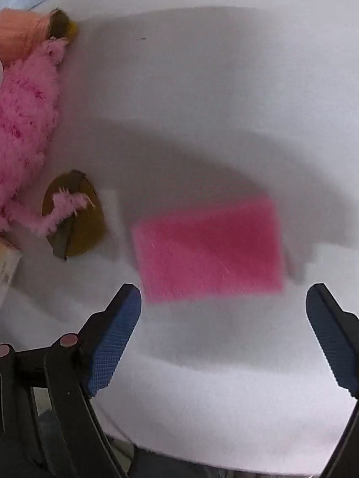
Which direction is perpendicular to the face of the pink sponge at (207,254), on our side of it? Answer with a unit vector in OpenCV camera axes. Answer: x=-0.26, y=0.16, z=-0.95
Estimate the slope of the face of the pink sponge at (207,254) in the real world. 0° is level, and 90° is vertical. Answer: 0 deg
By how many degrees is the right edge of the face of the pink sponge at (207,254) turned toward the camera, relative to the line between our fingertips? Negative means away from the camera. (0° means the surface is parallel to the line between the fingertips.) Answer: 6
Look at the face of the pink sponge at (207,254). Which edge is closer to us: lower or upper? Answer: upper
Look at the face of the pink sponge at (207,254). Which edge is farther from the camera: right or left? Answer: left
